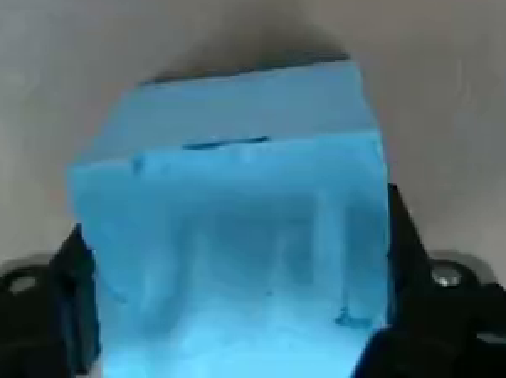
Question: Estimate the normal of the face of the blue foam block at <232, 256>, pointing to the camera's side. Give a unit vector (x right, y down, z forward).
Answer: (-0.06, 0.38, -0.93)

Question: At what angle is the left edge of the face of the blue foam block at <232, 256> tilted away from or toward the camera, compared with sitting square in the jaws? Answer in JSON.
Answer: {"direction": "none", "degrees": 0}

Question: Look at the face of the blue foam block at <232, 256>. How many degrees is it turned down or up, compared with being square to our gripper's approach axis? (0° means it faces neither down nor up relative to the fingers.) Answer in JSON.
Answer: {"direction": "up", "degrees": 3}

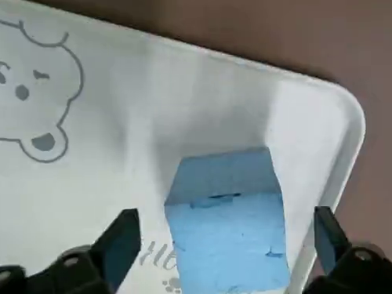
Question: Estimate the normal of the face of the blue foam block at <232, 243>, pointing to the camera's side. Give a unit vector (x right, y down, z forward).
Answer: (-0.10, 0.35, -0.93)

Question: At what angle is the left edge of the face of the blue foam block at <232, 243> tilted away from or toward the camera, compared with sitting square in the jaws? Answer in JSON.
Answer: {"direction": "toward", "degrees": 3}

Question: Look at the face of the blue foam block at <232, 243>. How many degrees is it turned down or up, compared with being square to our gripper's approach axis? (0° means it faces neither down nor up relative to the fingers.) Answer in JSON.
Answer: {"direction": "down", "degrees": 6}

